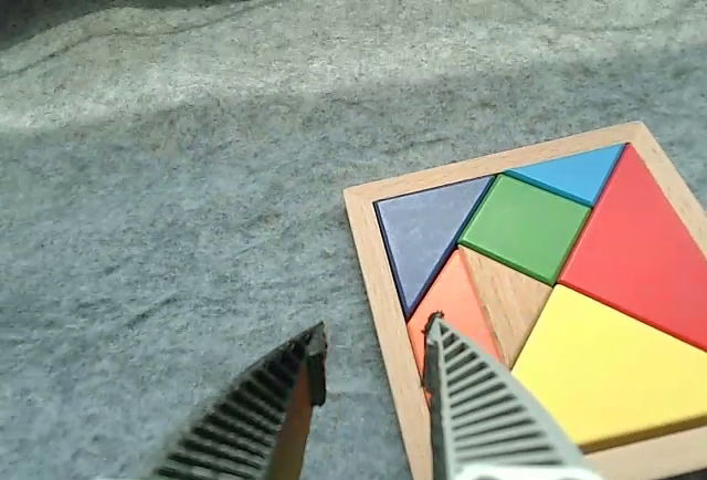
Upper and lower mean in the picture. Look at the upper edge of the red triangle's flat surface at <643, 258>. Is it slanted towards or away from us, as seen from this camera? away
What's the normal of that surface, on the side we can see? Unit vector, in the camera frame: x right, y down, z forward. (-0.10, -0.54, -0.83)
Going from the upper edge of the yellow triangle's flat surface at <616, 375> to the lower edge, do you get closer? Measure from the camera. yes
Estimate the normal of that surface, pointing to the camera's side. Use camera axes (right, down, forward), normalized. (-0.14, -0.53, -0.84)
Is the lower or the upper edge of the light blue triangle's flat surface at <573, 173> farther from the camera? upper
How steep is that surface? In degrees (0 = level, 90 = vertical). 1°
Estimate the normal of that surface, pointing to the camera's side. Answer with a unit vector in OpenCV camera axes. (-0.11, -0.54, -0.83)
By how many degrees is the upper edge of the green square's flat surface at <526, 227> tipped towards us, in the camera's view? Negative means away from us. -34
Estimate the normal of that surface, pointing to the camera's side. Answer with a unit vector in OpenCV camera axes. (-0.12, -0.54, -0.84)
